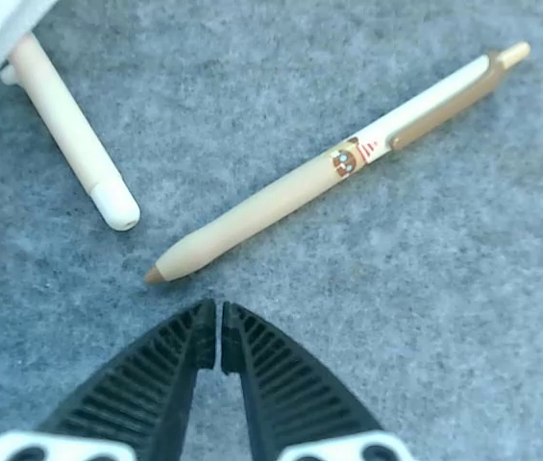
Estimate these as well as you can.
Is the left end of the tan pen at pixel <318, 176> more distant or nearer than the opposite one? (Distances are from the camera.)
Nearer.

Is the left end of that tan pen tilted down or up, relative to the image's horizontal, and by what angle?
31 degrees down.

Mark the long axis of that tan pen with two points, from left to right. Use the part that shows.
<146, 281> and <530, 47>

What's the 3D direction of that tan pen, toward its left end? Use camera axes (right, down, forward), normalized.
[-0.85, 0.52, -0.11]

